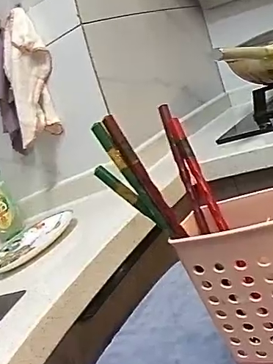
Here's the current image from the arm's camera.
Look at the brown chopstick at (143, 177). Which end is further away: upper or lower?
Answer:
the lower end
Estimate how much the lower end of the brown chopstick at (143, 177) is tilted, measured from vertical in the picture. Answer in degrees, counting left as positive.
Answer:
-33
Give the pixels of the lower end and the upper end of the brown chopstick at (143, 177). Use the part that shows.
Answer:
(183, 237) and (105, 116)
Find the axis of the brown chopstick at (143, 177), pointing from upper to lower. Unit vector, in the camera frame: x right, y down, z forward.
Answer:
(0.57, 0.81, 0.16)
